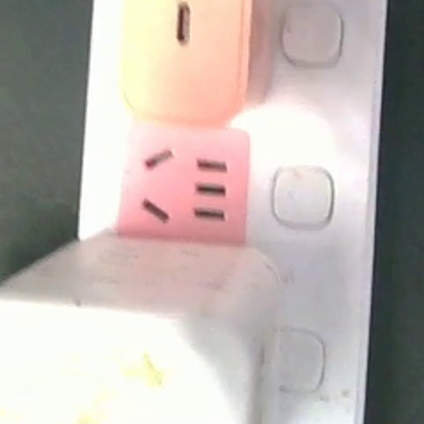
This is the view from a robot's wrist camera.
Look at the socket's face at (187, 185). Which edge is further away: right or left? the left edge
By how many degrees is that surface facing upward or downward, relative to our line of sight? 8° downward
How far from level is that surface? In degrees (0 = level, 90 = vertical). 1°
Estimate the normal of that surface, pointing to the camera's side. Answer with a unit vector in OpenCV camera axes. [-0.16, 0.17, -0.97]
